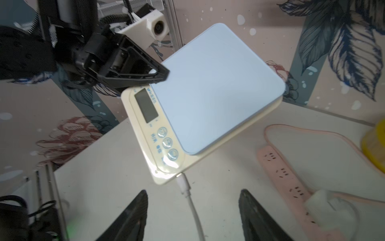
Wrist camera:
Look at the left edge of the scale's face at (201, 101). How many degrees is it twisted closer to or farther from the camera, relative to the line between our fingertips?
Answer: 16 degrees farther
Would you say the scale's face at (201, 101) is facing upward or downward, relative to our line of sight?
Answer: up
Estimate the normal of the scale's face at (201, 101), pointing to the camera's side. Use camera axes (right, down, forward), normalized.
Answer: [-0.28, -0.27, -0.92]
